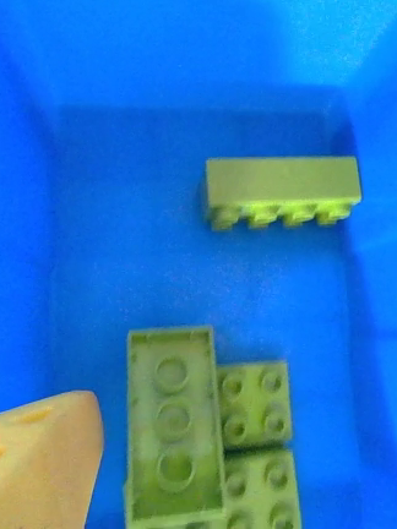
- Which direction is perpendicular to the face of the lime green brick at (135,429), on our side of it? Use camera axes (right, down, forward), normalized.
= [0.07, -0.40, -0.91]
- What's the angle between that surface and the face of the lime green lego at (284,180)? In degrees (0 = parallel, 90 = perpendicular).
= 13°
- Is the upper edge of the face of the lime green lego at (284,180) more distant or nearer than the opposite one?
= more distant
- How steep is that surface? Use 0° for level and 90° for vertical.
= 2°
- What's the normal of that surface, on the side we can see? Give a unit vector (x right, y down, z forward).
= [0.07, -0.19, -0.98]
